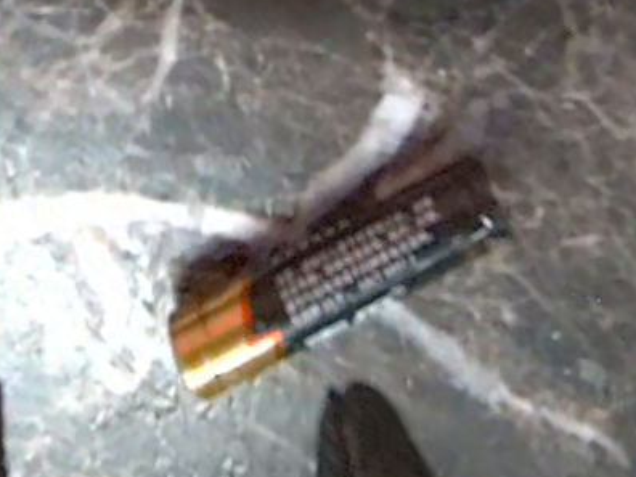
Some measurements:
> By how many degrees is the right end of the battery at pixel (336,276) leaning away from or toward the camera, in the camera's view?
10 degrees toward the camera
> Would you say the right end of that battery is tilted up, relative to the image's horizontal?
yes
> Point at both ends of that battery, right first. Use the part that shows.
(494,190) and (176,363)
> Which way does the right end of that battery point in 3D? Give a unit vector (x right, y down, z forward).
[0.88, -0.45, -0.17]
